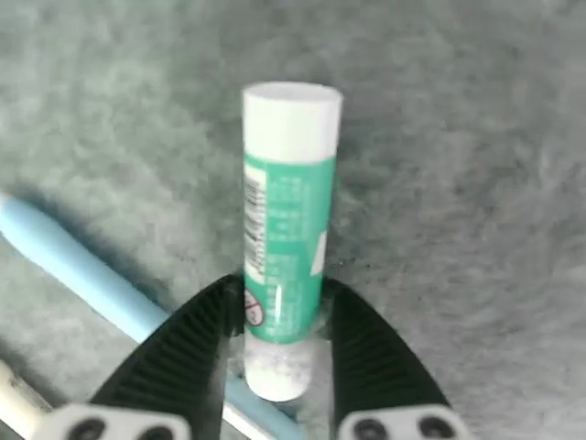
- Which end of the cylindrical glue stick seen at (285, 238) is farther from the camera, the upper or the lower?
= the lower end
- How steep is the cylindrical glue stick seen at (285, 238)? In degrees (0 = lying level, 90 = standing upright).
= 1 degree
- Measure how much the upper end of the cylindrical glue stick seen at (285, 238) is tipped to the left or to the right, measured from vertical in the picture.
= 3 degrees to the right
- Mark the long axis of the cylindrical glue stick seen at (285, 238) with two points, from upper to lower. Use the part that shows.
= (292, 82) and (278, 401)
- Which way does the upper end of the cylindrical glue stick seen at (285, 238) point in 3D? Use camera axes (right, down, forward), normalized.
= (0.05, -0.86, -0.51)
